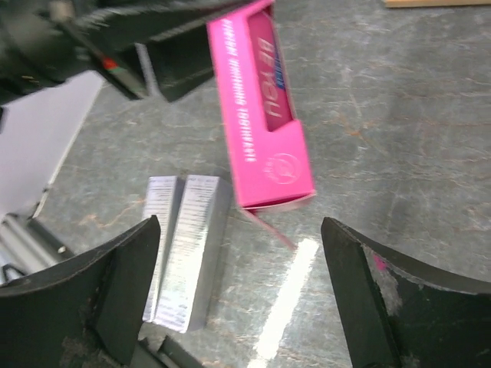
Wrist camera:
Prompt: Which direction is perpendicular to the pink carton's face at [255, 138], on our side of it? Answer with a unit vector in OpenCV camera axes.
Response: (-0.11, -0.22, -0.97)

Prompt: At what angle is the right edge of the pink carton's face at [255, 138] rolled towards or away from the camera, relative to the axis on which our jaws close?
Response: 7 degrees towards

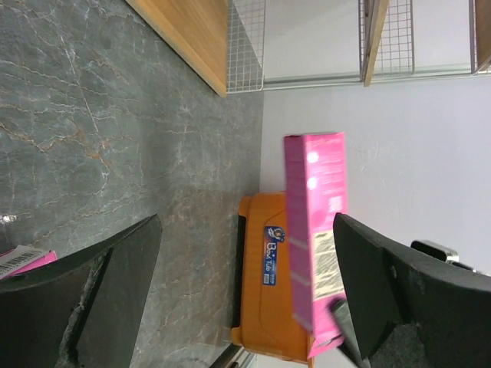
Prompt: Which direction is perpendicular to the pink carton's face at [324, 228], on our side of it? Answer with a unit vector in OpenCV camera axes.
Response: (0.40, 0.08, -0.91)

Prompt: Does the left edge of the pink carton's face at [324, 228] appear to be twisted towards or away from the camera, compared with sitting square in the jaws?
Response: Towards

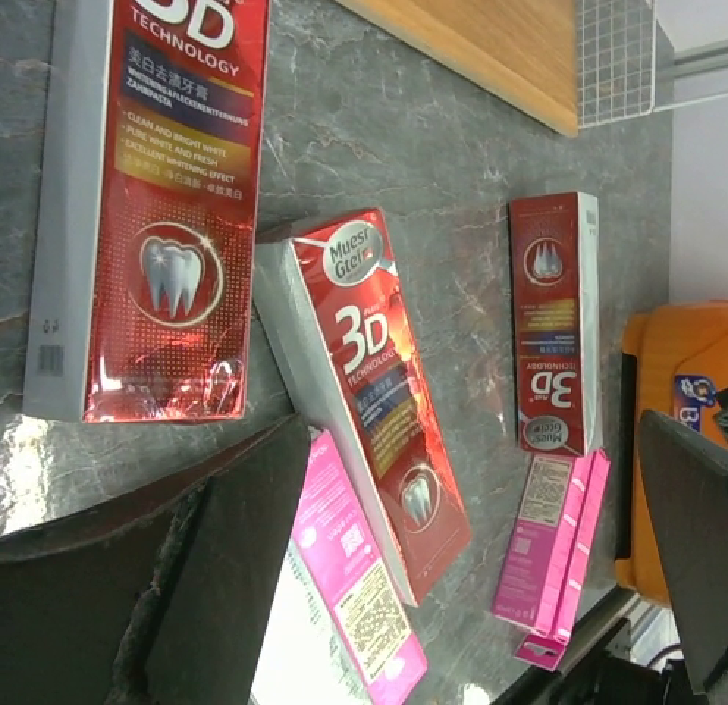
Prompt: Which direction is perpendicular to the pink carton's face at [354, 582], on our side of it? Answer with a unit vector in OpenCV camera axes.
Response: (0.70, 0.02, -0.71)

